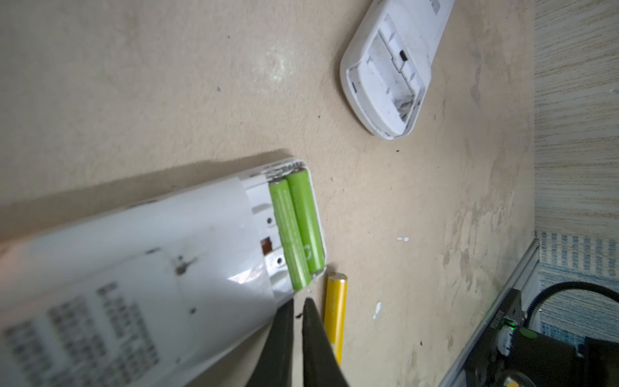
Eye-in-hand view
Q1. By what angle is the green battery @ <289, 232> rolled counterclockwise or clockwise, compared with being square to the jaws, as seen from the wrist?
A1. counterclockwise by 15 degrees

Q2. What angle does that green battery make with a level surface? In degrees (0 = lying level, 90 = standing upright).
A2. 5 degrees

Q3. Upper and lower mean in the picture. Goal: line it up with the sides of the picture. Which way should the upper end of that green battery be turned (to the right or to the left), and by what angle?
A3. turn it to the right by 14 degrees

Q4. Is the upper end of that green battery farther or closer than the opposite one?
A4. closer

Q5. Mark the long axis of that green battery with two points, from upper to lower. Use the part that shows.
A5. <276, 181> and <303, 288>

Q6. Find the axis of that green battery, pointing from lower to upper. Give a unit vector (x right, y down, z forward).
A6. x=-0.24, y=-0.96, z=-0.13

